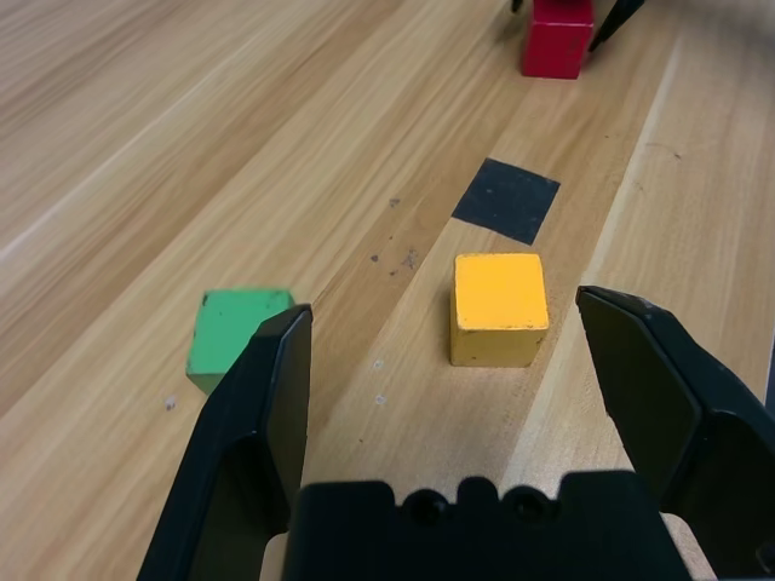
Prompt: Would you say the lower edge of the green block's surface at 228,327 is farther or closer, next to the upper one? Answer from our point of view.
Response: closer

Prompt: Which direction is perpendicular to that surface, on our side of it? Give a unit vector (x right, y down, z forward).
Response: (-0.06, -0.52, -0.85)

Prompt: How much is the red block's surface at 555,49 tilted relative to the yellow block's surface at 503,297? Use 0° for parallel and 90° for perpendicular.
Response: 88°

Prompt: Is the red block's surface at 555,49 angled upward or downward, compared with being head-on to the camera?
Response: down

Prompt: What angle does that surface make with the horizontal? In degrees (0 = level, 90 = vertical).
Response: 88°

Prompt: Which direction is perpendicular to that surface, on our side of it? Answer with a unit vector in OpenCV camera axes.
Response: (-0.25, 0.85, -0.47)

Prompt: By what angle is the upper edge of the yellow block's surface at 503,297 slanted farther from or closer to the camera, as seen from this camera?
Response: 32° farther

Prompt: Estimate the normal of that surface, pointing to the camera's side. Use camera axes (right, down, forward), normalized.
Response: (-0.04, -0.53, -0.85)

